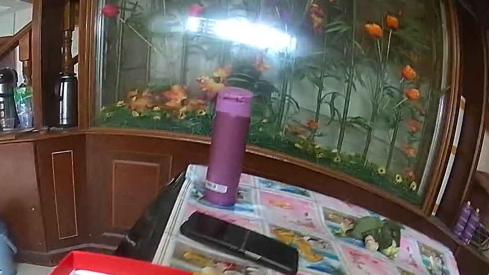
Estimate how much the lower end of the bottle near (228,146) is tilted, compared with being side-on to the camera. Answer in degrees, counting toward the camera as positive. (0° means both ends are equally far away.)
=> -9
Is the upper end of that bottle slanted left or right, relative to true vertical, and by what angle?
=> 0 degrees
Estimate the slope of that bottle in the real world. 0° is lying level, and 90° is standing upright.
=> 90 degrees
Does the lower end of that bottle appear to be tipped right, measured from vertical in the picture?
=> no
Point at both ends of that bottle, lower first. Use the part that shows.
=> (217,206) and (236,86)
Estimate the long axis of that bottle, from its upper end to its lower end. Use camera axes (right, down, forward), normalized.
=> x=-0.20, y=0.97, z=0.11
